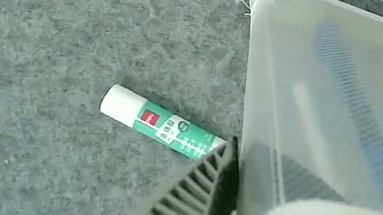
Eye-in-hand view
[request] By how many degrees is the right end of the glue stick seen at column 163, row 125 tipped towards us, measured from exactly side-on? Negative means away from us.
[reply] 7
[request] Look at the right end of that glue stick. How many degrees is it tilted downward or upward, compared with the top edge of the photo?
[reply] downward by 28 degrees
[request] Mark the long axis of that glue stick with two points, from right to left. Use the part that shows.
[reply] column 217, row 154 and column 105, row 95
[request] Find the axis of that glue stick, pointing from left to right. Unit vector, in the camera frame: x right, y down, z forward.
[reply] x=0.87, y=0.49, z=-0.08
